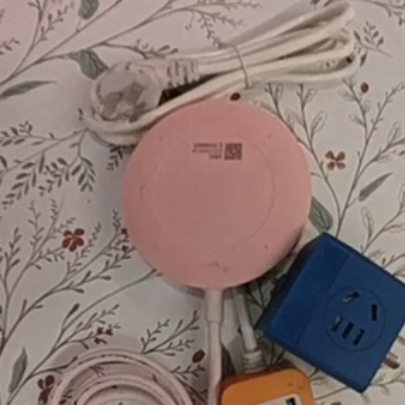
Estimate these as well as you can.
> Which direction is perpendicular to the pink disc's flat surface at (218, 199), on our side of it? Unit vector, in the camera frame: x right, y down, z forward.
(-0.17, -0.15, -0.97)
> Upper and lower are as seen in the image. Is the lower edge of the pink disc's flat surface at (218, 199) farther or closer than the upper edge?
Closer.
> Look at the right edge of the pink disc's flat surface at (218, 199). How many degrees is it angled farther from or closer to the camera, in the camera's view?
Closer to the camera by 8°.
